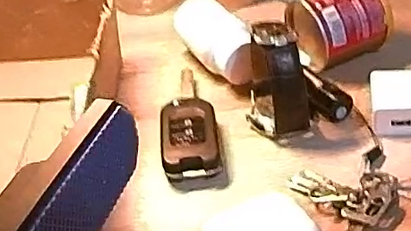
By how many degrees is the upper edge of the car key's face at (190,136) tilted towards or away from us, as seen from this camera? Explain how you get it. Normal (right, down, forward): [-0.09, -0.79, -0.61]
Result: 50 degrees away
